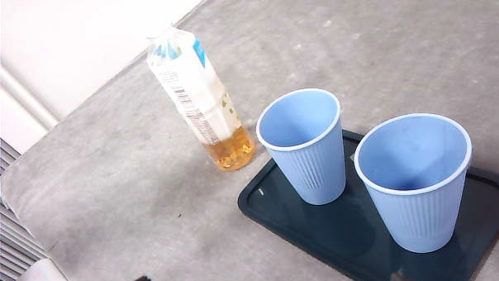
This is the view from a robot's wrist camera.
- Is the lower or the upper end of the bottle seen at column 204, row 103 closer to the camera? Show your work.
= Ends: lower column 240, row 167; upper column 163, row 31
Axis, upper to lower (right, down, forward): x=0.34, y=0.68, z=0.65
Result: The upper end.
